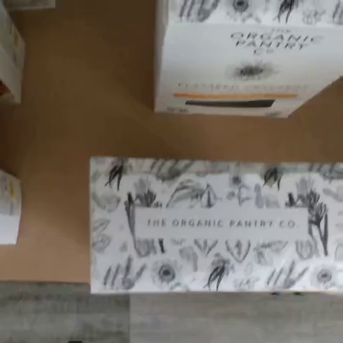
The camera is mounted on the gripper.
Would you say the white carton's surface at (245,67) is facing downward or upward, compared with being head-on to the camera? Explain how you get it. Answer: Normal (right, down, forward): x=-0.02, y=0.99, z=-0.16
Result: Down
